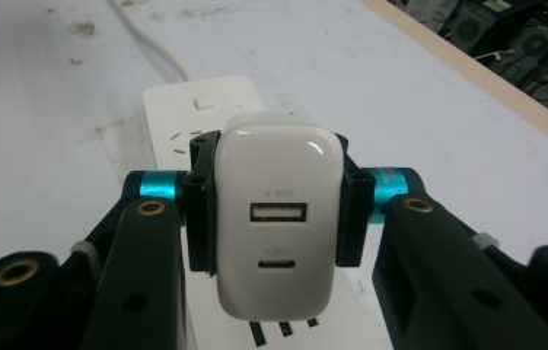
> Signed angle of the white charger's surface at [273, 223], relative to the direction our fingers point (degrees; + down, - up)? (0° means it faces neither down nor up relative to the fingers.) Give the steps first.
Normal (right, down, forward): (0.09, 0.20, -0.97)
Fingers: (-0.11, -0.31, 0.95)
Result: -6
